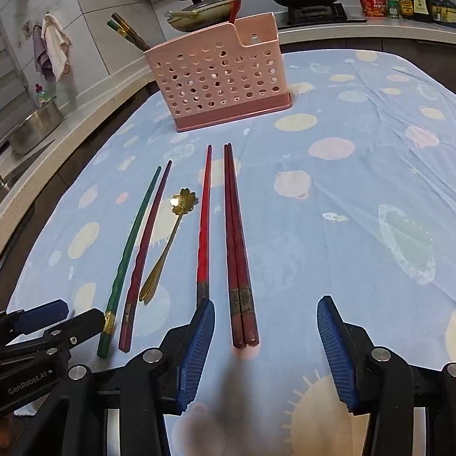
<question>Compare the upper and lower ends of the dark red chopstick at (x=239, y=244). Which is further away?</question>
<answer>The upper end.</answer>
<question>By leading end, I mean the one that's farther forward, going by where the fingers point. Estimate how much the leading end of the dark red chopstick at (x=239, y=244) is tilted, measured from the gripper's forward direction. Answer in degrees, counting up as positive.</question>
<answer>34</answer>
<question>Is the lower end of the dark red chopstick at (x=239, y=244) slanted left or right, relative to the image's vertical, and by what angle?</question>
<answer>6 degrees right.</answer>
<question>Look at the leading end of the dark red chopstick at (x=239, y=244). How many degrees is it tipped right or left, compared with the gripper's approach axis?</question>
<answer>10 degrees left.</answer>
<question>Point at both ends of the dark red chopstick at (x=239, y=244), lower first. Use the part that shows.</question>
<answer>(x=252, y=345) and (x=229, y=143)</answer>
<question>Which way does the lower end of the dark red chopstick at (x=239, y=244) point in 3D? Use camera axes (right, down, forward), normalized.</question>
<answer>[0.05, 0.71, -0.70]</answer>
